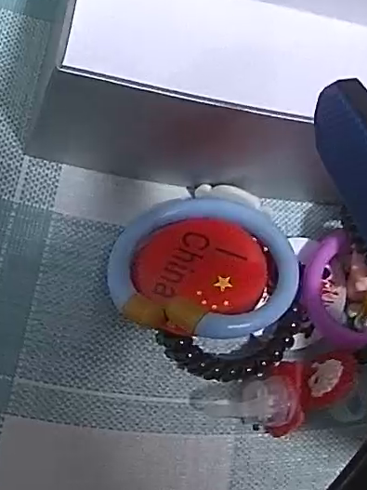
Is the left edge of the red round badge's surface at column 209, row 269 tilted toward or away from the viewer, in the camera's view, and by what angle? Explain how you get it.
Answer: Normal (right, down, forward): [0.00, -0.40, -0.92]
Result: 2 degrees toward the viewer.
